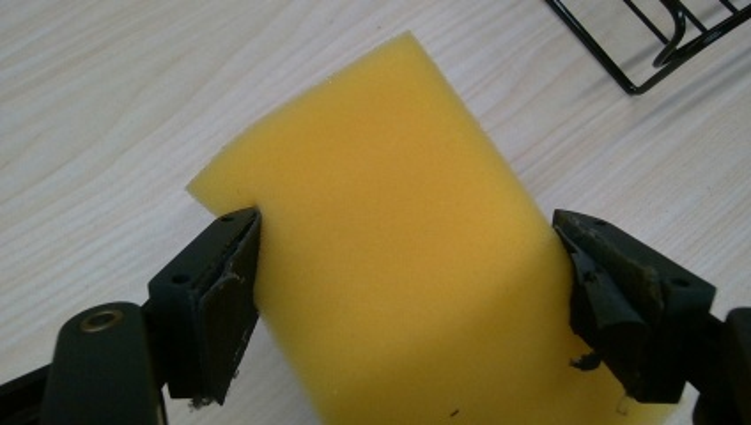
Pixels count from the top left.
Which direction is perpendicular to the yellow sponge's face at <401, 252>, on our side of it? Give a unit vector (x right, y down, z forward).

x=-0.09, y=-0.29, z=-0.95

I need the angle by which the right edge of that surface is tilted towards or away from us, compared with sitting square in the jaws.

5° towards us.

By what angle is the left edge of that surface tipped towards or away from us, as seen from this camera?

2° away from us.

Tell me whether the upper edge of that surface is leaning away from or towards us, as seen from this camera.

Away from us.

